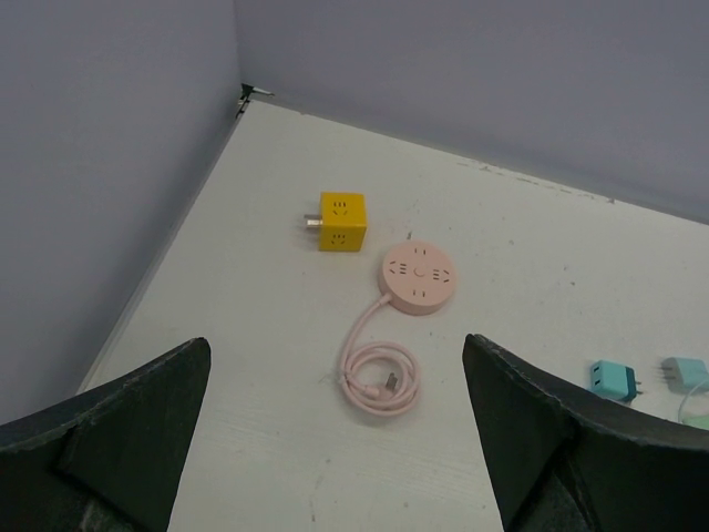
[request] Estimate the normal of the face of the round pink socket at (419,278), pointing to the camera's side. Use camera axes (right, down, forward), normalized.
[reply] x=0.12, y=-0.51, z=-0.85
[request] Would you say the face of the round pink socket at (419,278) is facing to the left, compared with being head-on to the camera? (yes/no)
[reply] No.
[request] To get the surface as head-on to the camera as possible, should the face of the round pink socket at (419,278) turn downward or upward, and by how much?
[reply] Turn it down by 30 degrees.
